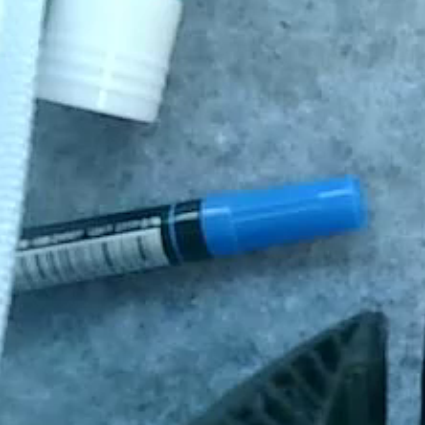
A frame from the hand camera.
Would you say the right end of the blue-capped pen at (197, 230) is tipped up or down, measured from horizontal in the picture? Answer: Up.
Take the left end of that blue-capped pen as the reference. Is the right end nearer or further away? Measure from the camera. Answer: Nearer.
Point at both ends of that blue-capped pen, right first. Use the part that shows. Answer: (364, 200) and (10, 263)
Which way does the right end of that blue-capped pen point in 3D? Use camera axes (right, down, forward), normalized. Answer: [0.93, -0.17, -0.31]
